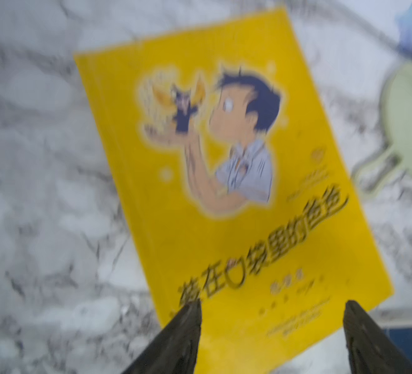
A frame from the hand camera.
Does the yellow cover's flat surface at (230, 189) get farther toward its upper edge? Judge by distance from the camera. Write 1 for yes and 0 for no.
1
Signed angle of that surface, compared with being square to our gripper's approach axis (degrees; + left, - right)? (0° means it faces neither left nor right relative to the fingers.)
-17
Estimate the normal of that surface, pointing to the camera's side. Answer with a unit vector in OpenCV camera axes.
(-0.04, -0.16, -0.99)
